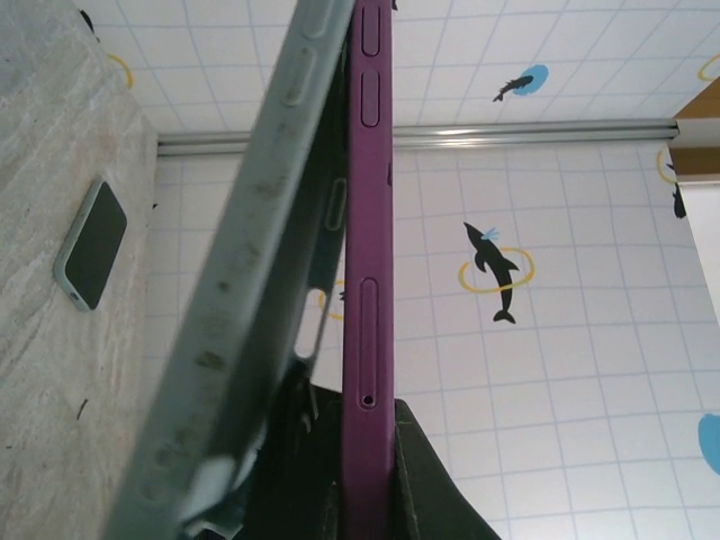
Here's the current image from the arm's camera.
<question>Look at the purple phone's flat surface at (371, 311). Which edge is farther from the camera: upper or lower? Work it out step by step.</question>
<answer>Normal (right, down, forward): [0.08, -0.23, -0.97]
Result: Upper</answer>
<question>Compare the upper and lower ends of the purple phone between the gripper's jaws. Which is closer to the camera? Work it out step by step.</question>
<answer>Ends: lower (368, 539); upper (371, 0)
Axis, upper to lower (right, down, forward): [-0.01, 0.97, -0.24]
Result: Lower</answer>
